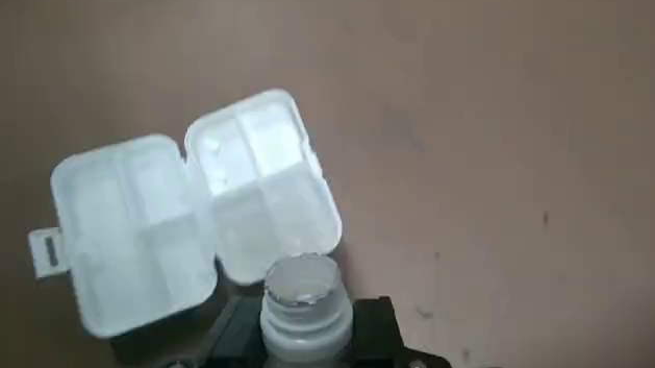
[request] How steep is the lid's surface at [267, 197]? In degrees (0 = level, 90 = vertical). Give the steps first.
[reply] Normal (right, down, forward): [-0.13, -0.24, -0.96]
Up: [0.01, -0.25, -0.97]
Result: 8°.
